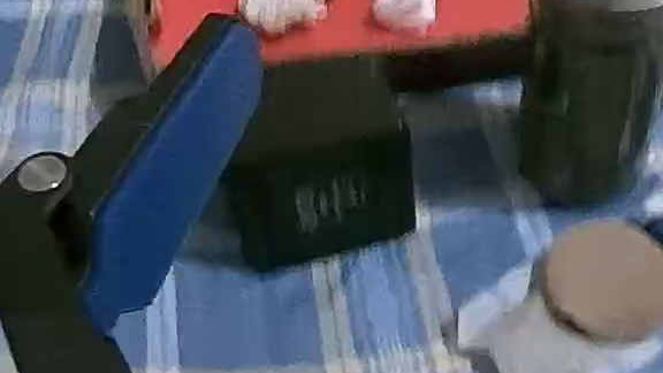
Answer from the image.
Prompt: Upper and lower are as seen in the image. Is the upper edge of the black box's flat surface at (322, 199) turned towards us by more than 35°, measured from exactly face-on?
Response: Yep.

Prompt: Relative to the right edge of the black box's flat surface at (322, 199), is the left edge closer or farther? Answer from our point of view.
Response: Closer.

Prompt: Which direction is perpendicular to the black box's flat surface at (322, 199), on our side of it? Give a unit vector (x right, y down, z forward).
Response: [0.28, 0.73, -0.62]

